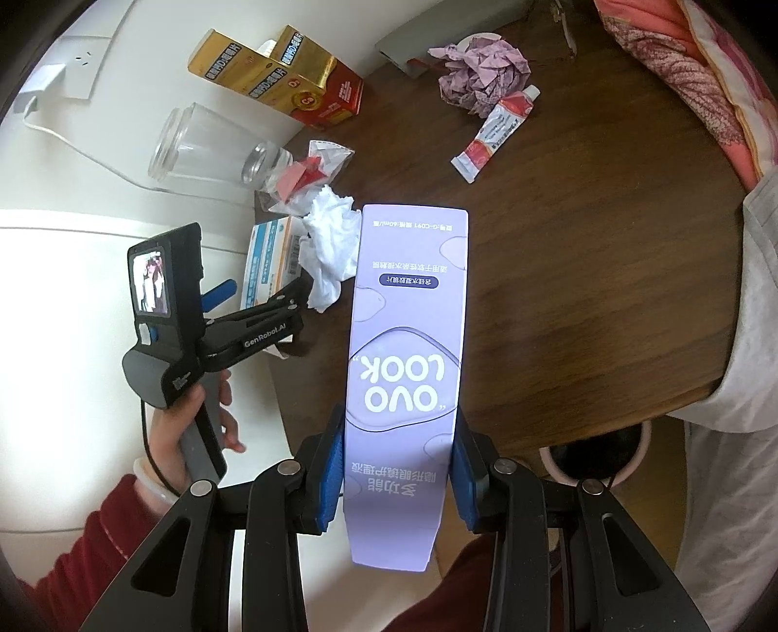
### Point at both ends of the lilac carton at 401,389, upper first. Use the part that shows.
410,205 and 389,569

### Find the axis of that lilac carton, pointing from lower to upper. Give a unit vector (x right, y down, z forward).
x=0.05, y=-1.00, z=0.06

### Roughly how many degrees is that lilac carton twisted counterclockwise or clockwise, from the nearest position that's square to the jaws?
Clockwise by 3°.

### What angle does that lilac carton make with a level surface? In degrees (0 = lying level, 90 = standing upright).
0°.

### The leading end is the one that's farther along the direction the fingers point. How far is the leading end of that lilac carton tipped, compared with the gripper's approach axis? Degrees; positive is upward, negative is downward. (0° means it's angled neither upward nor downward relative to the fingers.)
74

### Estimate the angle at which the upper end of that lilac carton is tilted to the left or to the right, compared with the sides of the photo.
To the right by 3°.

